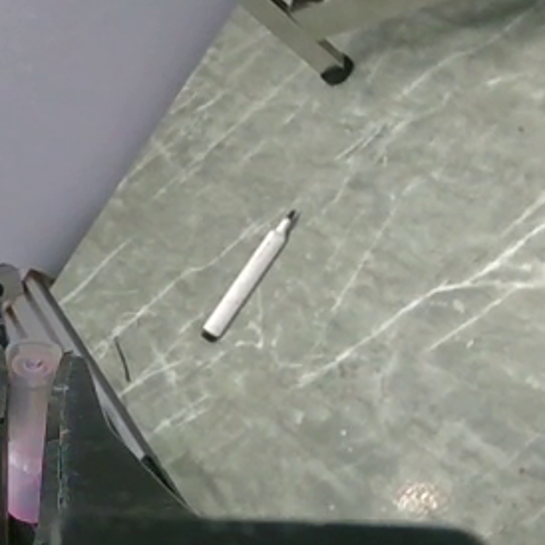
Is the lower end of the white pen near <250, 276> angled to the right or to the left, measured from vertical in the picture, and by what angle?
to the left by 35 deg
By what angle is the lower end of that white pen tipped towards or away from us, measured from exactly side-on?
away from us by 6 deg
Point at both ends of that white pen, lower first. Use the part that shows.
<206, 339> and <295, 211>
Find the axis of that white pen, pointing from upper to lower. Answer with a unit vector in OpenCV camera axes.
[-0.56, 0.82, 0.08]
